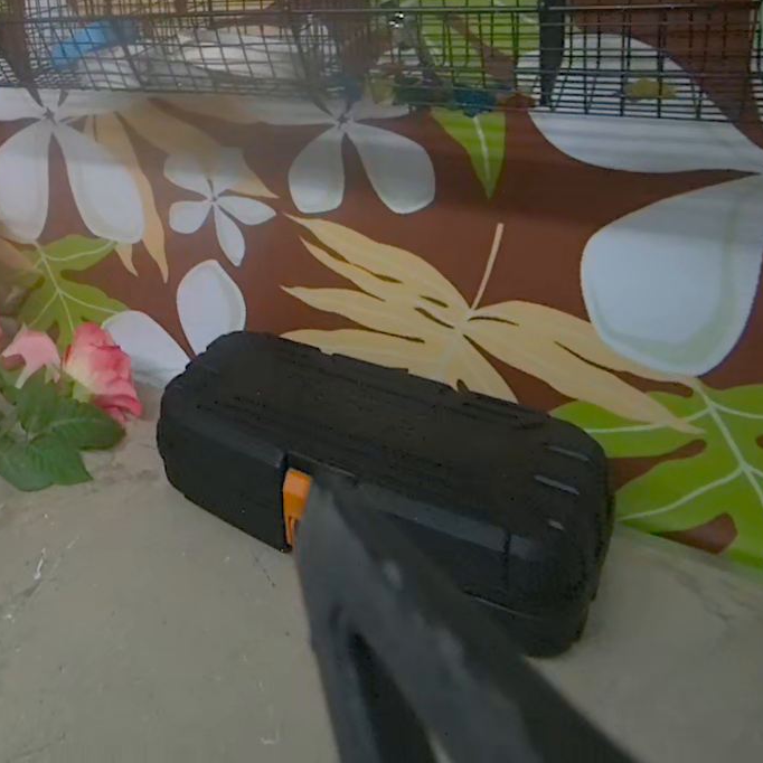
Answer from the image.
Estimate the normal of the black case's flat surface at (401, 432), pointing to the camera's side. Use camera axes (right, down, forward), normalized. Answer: [0.05, -0.87, -0.49]
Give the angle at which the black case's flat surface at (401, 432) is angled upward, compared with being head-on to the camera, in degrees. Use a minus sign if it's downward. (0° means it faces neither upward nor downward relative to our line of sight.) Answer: 58
